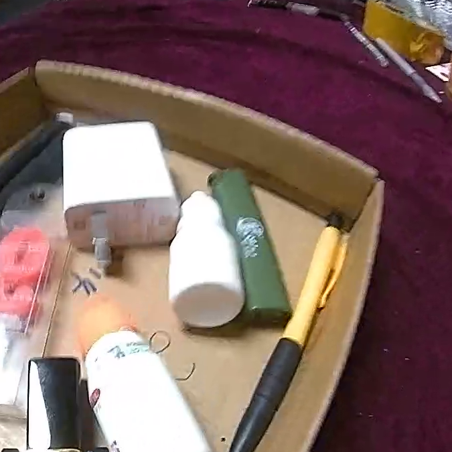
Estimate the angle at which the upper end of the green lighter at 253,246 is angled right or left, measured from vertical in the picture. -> left by 17°
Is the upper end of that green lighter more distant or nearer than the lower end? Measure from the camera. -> more distant
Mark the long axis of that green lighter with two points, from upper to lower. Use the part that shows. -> 225,168 and 274,326
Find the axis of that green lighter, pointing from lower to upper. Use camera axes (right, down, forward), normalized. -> (-0.20, -0.73, 0.65)
